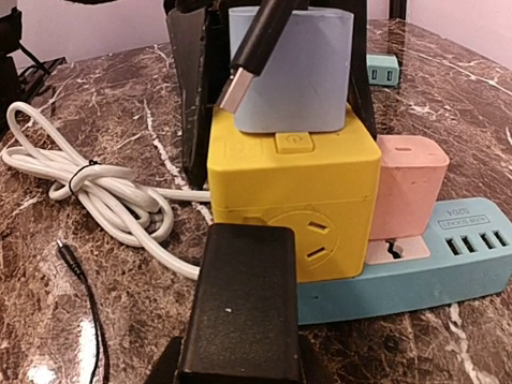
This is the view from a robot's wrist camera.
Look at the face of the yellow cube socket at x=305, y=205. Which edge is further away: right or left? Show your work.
Normal (right, down, forward): x=0.09, y=0.59, z=-0.80
Result: Right.

